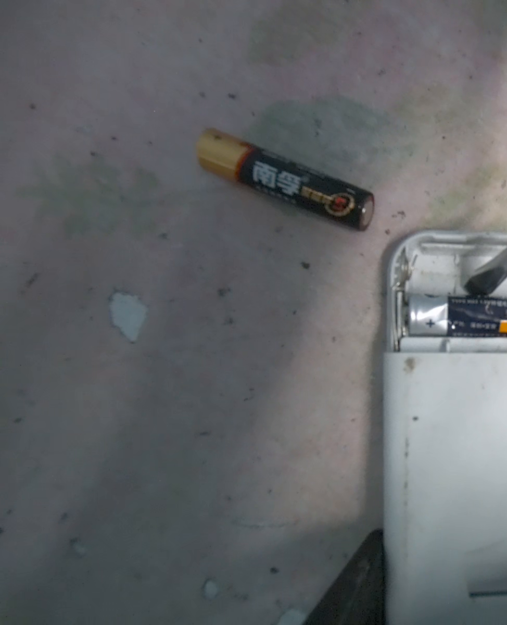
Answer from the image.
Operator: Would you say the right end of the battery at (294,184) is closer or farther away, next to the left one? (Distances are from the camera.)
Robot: Closer.
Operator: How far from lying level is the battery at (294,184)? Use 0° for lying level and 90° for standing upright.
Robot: 1 degree.
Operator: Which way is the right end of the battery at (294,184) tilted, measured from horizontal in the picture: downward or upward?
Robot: Down.
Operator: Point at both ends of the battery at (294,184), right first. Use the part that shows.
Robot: (372,215) and (196,145)
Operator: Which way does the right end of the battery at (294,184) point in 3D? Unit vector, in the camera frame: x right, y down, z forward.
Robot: (0.82, 0.32, -0.47)
